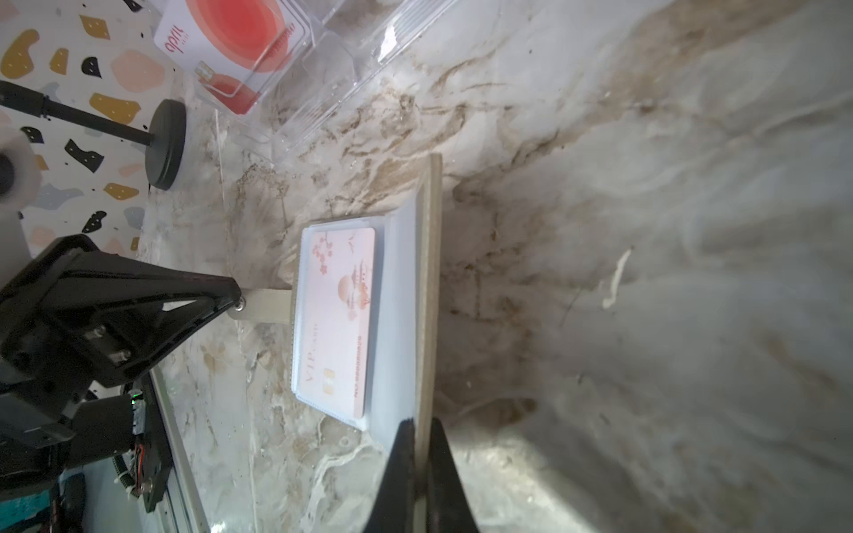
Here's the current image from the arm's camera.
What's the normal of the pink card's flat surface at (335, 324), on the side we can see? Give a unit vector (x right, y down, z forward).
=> (-0.59, -0.07, -0.80)
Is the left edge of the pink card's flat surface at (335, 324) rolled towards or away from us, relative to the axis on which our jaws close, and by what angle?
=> away from us by 37°
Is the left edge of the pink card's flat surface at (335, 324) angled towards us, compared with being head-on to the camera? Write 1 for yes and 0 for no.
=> 0
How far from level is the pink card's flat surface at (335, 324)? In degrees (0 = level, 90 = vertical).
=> 1°
